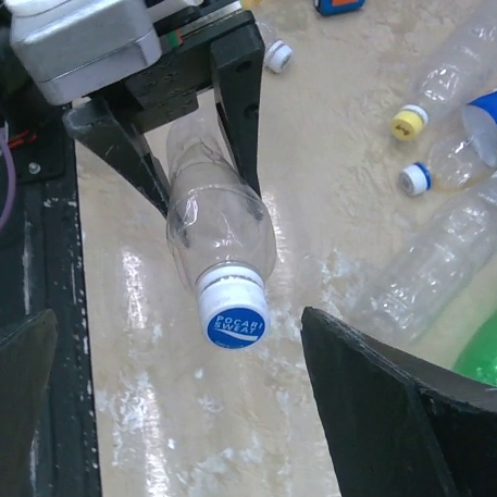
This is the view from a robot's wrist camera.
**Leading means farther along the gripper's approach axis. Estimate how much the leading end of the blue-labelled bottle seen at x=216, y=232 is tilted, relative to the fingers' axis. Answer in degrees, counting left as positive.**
7

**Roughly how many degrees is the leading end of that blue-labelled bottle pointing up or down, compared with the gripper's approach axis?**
1 deg up

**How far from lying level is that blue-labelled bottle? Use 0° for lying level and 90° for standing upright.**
19 deg

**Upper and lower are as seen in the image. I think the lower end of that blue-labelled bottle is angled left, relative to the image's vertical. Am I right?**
no

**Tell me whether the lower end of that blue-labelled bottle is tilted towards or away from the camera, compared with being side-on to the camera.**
towards the camera

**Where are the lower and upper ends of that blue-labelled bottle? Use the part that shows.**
x=245, y=347 and x=186, y=114

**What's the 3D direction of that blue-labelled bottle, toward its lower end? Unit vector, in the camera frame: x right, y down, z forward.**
(0.23, 0.74, -0.63)

